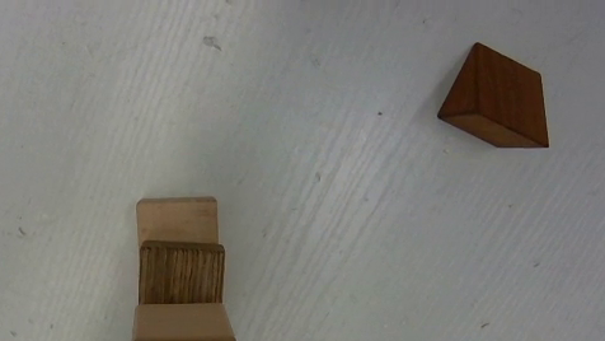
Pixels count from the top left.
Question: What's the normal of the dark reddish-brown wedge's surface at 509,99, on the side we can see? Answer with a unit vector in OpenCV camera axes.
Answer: x=0.33, y=-0.50, z=-0.81

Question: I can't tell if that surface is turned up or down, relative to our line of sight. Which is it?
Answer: up

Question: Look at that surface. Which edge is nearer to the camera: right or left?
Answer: left

